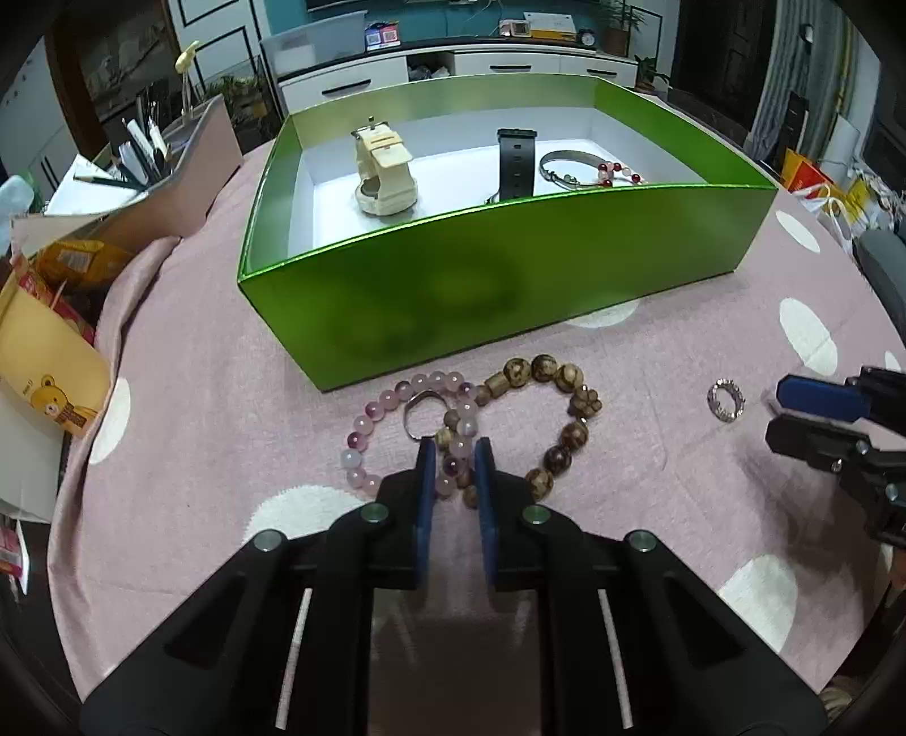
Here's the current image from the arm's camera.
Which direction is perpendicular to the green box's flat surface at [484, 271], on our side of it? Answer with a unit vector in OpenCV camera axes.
[0.30, 0.82, -0.50]
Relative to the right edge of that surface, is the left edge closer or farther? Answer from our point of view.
closer
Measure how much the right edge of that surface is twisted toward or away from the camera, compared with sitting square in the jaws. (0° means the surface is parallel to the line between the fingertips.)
17 degrees away
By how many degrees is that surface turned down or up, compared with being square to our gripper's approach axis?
42 degrees down
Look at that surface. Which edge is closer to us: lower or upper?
upper
